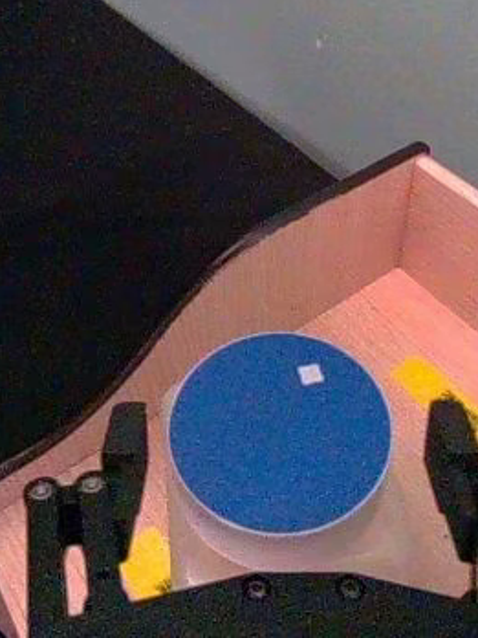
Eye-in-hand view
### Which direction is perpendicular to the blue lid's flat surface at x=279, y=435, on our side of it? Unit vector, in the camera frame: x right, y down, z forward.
x=-0.12, y=-0.60, z=-0.79

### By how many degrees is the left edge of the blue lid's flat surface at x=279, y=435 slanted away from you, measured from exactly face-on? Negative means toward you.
5

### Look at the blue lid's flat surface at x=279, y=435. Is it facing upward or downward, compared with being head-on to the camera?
up

